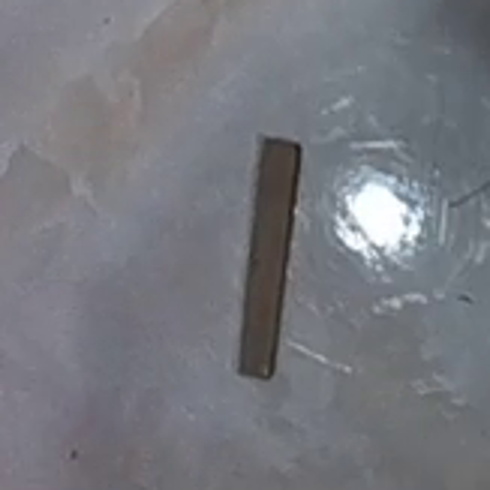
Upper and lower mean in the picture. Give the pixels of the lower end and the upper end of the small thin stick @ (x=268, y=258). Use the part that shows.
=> (x=258, y=378) and (x=281, y=139)
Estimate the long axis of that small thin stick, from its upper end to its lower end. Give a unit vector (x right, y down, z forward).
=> x=-0.11, y=0.99, z=0.06
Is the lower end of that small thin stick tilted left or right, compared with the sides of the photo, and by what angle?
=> 6° left
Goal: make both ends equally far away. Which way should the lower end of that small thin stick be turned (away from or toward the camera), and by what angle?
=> turn it 4° toward the camera
